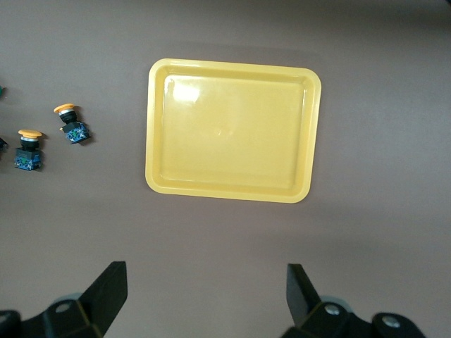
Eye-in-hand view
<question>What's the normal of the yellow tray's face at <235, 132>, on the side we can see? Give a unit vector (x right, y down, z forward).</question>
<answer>x=-0.03, y=0.13, z=-0.99</answer>
